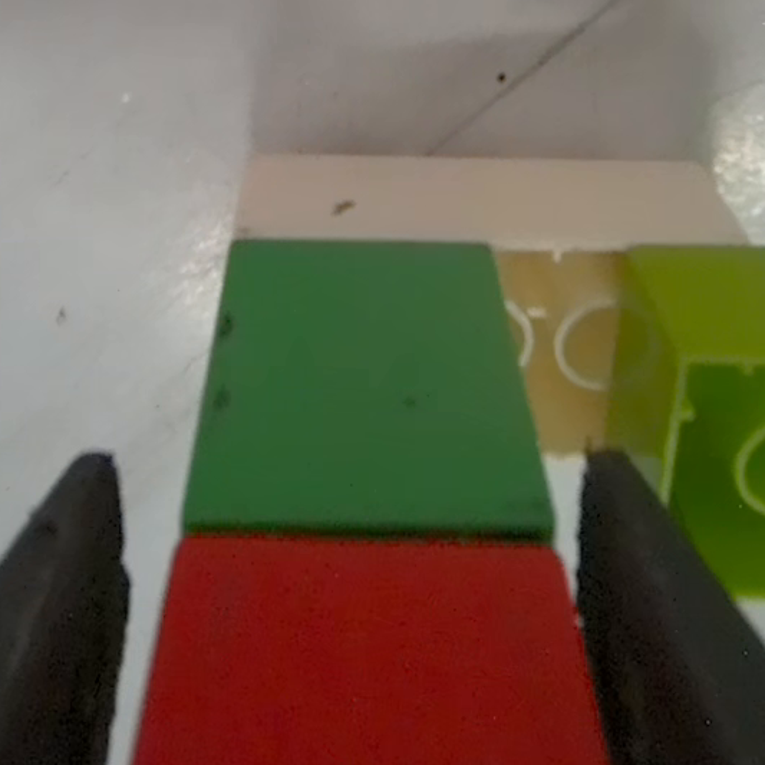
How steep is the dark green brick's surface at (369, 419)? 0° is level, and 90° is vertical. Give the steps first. Normal (right, down, forward): (0.04, -0.75, -0.66)
Up: (0.03, 0.65, -0.76)
Result: 89°
